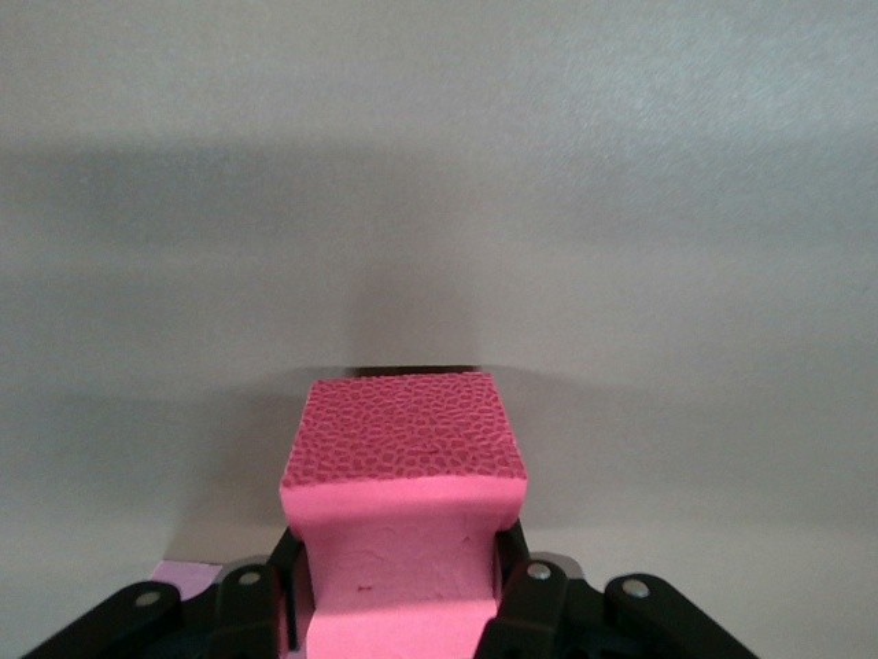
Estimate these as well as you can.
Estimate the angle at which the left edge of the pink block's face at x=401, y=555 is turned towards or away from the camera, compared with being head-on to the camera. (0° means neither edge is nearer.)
Towards by 2°

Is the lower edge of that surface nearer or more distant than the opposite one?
More distant

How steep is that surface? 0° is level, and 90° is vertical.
7°

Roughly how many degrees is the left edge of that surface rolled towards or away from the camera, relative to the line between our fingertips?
Towards by 4°

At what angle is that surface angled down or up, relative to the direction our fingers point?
Down by 11°

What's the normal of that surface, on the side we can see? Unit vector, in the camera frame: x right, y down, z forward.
[0.08, 0.29, -0.95]

